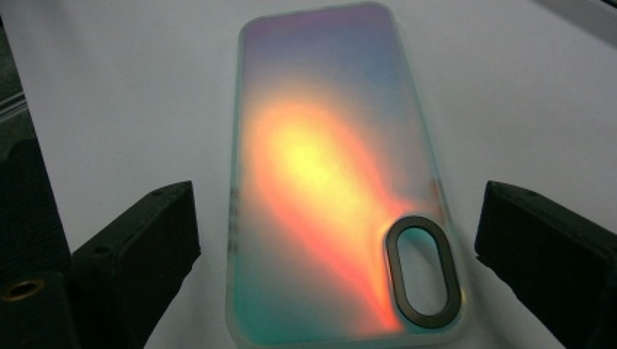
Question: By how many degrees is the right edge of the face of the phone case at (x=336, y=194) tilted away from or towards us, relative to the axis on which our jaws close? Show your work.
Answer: Normal (right, down, forward): x=-0.08, y=-0.44, z=-0.89
Line between the fingertips: x=1.00, y=0.01, z=0.01
Result: towards us by 5°

